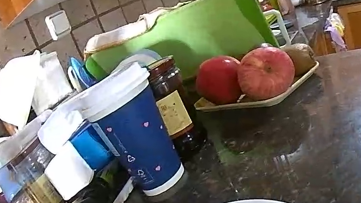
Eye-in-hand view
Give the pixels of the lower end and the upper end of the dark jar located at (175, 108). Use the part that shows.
(194, 156) and (158, 59)
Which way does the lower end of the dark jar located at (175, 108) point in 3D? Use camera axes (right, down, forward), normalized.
x=0.36, y=0.92, z=0.15
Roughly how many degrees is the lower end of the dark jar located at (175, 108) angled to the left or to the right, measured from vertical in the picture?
20 degrees to the right
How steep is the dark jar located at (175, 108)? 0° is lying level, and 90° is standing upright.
82 degrees
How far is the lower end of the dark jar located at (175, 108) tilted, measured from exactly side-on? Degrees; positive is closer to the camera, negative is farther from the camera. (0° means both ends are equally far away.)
-9
